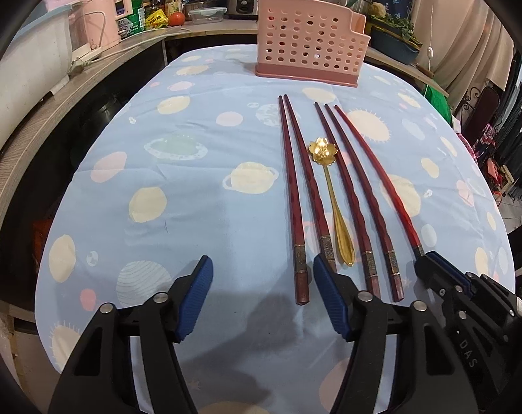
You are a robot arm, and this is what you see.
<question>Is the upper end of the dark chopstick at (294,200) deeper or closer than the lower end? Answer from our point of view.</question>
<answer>Deeper</answer>
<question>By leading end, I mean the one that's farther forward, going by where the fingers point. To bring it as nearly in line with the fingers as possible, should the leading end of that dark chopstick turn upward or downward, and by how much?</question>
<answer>Turn it 43° downward</answer>
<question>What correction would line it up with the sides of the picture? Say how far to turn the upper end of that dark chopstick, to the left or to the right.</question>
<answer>Turn it 6° to the right</answer>
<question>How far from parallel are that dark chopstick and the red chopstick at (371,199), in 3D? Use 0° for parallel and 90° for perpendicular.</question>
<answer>4°</answer>
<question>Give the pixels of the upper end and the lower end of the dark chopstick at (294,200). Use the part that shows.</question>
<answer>(279,95) and (302,305)</answer>
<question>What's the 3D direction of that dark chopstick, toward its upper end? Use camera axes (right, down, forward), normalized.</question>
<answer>x=0.00, y=-0.86, z=0.51</answer>
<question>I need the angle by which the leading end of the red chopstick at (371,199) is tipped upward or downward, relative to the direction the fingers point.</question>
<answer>43° upward</answer>
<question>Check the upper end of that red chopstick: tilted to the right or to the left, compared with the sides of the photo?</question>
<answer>To the left</answer>
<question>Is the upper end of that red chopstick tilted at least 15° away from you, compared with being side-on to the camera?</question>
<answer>Yes</answer>
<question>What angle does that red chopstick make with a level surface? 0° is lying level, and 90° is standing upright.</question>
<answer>0°</answer>
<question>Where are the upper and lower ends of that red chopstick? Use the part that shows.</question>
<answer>(325,104) and (399,301)</answer>
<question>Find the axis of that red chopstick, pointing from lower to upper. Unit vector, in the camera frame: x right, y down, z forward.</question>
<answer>x=-0.07, y=-0.86, z=0.51</answer>
